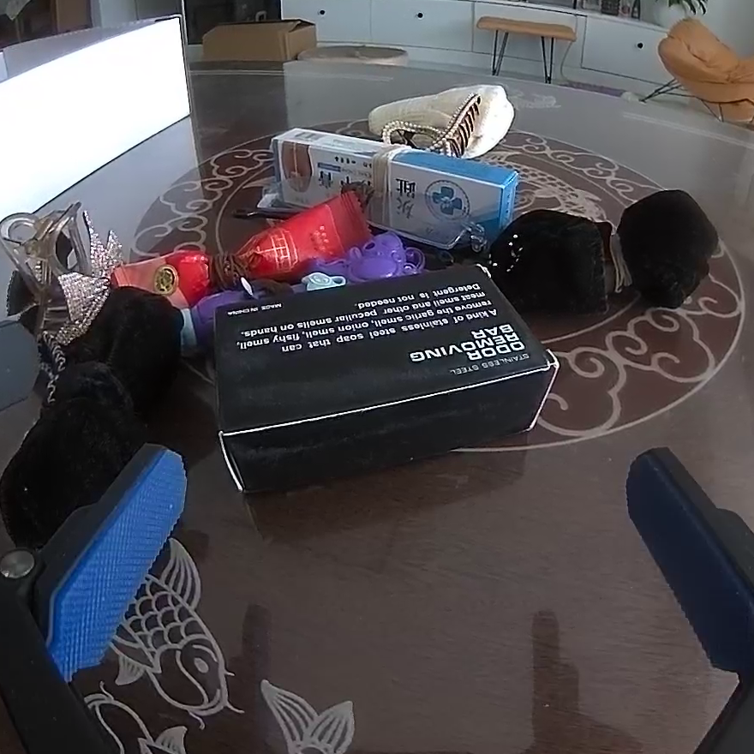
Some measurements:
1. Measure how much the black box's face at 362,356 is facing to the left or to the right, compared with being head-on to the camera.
to the left by 4°
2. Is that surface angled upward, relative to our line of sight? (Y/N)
Y
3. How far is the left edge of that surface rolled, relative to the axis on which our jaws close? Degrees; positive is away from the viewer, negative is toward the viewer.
0
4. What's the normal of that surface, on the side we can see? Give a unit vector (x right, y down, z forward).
(-0.03, -0.69, -0.72)
